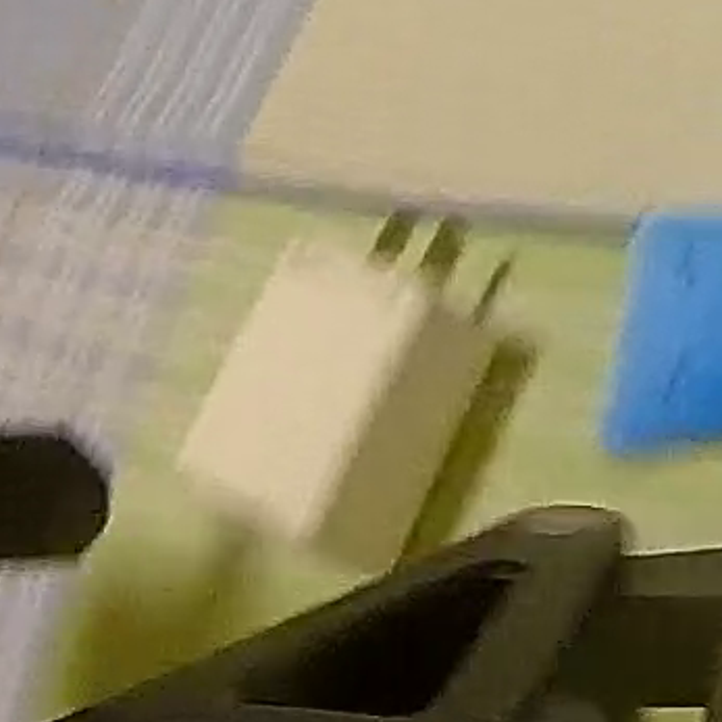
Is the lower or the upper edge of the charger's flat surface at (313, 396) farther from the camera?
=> upper
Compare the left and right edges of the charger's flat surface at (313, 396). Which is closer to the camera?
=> right
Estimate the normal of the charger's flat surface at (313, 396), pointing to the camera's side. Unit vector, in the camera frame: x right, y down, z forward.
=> [-0.57, -0.43, -0.70]
